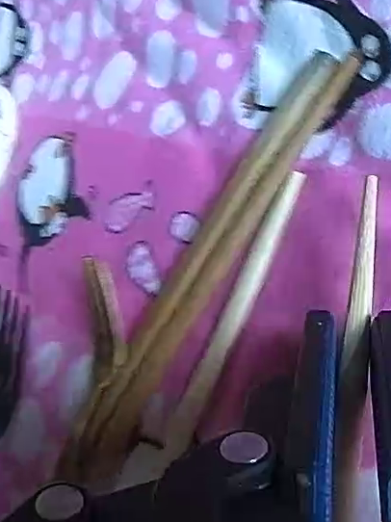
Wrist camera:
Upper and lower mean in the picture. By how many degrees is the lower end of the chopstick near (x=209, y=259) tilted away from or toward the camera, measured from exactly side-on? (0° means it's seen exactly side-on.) Away by 1 degree.
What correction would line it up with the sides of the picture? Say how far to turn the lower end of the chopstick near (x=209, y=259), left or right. Turn it right by 31 degrees.
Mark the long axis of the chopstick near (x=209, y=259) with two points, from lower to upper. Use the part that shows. (x=84, y=473) and (x=343, y=47)
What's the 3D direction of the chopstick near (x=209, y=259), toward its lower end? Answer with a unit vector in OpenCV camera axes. x=-0.53, y=0.85, z=0.03
